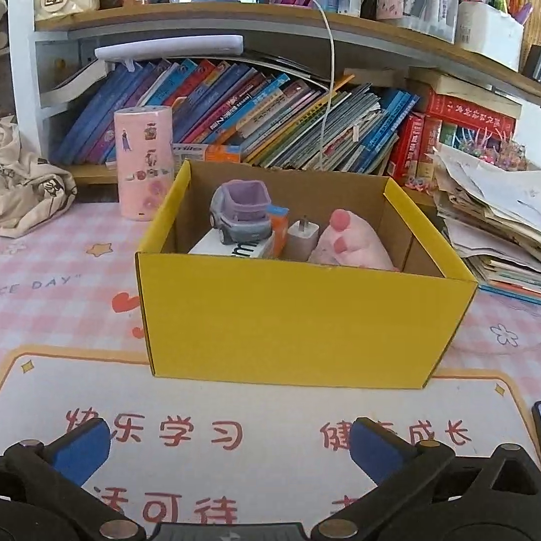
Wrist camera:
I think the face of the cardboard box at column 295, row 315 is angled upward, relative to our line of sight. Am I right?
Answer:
nope
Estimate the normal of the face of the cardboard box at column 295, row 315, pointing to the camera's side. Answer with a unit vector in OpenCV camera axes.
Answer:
(0.02, 0.55, -0.83)
